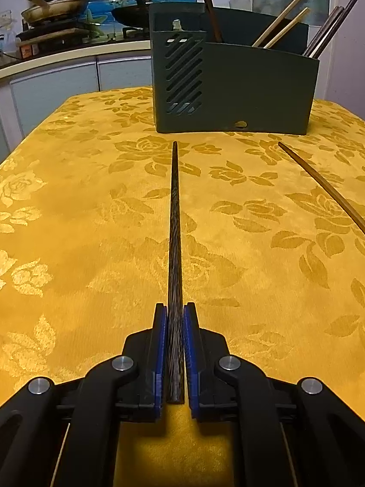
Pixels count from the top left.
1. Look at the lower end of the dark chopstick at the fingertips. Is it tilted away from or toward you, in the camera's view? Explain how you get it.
Ends: lower 174,403; upper 174,141
Axis, upper to lower (right, down, forward): x=0.02, y=0.70, z=-0.72
Result: toward me
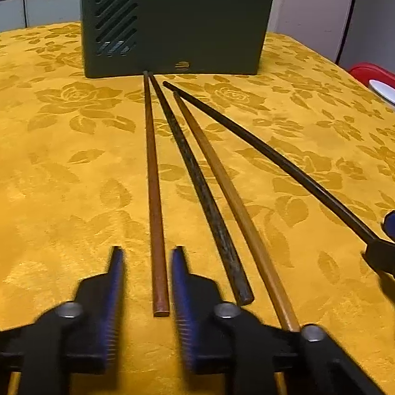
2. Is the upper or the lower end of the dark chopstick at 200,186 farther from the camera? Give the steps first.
Ends: upper 148,70; lower 246,304
Axis, lower to upper (right, down, forward): x=-0.28, y=-0.71, z=0.65
Result: the upper end
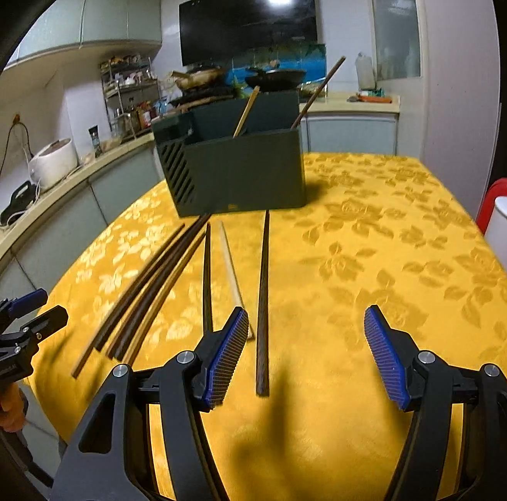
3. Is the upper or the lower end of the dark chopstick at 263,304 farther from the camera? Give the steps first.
Ends: upper 267,210; lower 263,396
Axis, lower to upper (right, down, forward): x=0.07, y=-0.60, z=0.80
Result: the upper end
